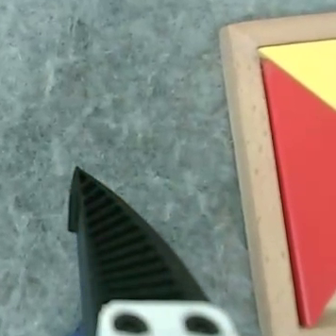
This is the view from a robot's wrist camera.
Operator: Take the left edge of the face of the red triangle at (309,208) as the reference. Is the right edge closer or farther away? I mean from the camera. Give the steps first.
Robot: Normal (right, down, forward): x=0.23, y=0.09, z=-0.97
Result: farther away
